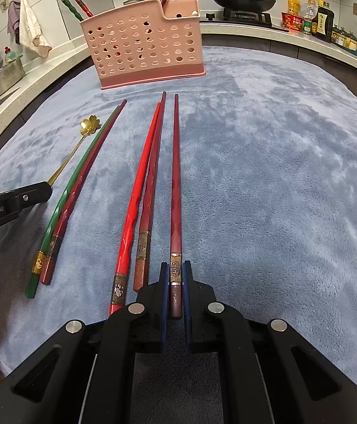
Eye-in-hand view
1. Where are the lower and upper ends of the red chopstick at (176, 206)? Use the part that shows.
(175, 319) and (176, 94)
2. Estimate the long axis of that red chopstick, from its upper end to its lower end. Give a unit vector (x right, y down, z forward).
[0.00, 0.86, -0.51]
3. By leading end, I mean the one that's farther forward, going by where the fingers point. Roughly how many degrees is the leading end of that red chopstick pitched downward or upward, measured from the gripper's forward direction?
up by 46 degrees
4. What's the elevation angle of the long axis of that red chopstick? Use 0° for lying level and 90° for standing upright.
0 degrees
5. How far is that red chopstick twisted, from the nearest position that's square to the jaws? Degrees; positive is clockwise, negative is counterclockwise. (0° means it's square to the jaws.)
0
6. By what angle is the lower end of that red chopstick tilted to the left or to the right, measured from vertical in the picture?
0 degrees
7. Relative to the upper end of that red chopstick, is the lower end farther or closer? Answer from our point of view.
closer
